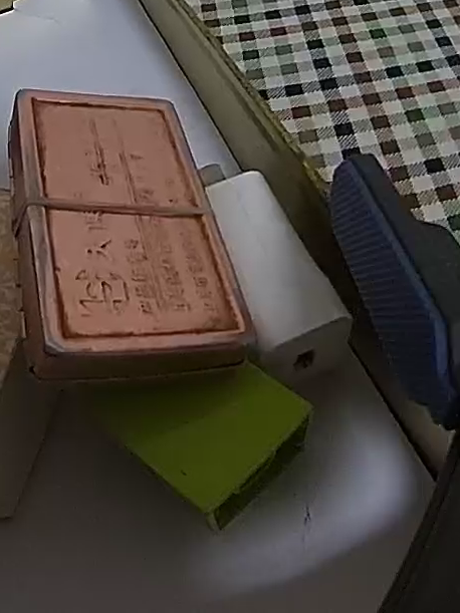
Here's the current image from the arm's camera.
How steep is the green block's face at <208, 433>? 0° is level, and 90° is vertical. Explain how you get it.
Normal (right, down, forward): (-0.02, -0.41, -0.91)
Up: (-0.02, -0.43, -0.90)
Result: 1°.
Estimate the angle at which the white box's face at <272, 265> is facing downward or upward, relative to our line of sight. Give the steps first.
Normal (right, down, forward): (-0.05, -0.45, -0.89)
Result: Upward by 30°.
